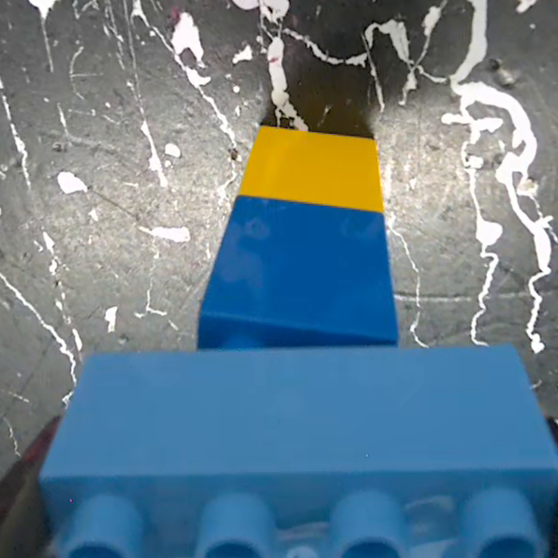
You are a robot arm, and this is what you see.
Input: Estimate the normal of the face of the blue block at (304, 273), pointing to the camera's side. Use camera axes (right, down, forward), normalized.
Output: x=0.05, y=-0.77, z=-0.64
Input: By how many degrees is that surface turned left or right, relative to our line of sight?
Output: Right by 7 deg
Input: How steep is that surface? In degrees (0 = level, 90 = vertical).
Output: 84 deg
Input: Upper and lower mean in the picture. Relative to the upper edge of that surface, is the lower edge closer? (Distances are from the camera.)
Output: Yes
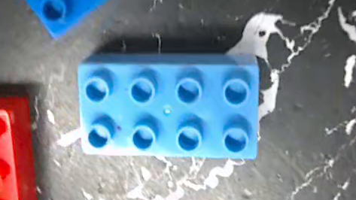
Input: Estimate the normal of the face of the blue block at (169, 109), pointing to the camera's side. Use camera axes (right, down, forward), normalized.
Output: x=-0.07, y=0.27, z=-0.96
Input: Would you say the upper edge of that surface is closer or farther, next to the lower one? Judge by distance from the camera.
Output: Closer
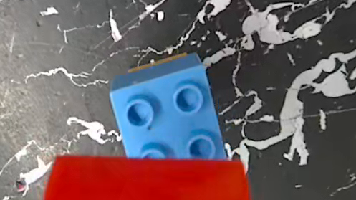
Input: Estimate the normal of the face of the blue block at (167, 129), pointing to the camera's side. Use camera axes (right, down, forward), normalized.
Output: x=0.10, y=0.21, z=-0.97
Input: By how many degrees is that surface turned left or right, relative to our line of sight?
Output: Right by 5 deg
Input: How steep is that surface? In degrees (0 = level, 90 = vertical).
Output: 4 deg
